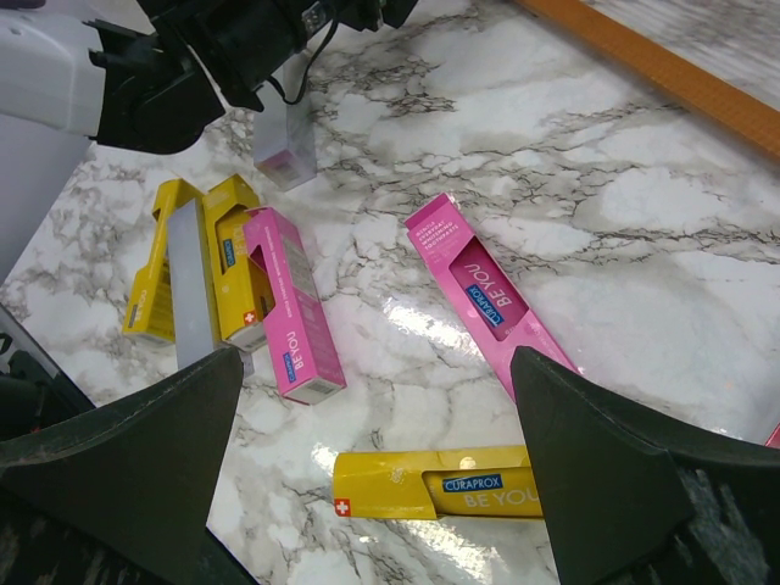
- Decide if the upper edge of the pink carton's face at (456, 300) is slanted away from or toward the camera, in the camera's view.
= away from the camera
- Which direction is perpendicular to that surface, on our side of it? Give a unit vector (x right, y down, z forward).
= x=-0.47, y=-0.33, z=-0.82
